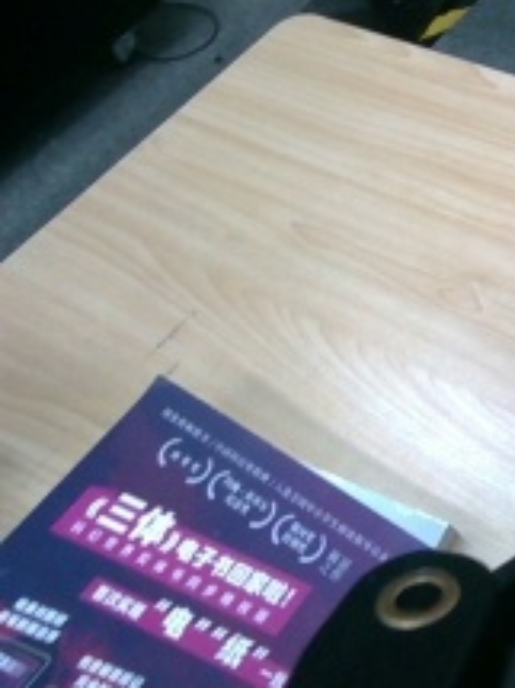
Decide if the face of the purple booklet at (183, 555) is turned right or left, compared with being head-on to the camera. Left.
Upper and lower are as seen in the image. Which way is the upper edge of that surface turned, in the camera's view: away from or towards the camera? Away from the camera.
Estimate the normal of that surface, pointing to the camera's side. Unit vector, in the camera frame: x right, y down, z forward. (-0.48, -0.45, -0.75)
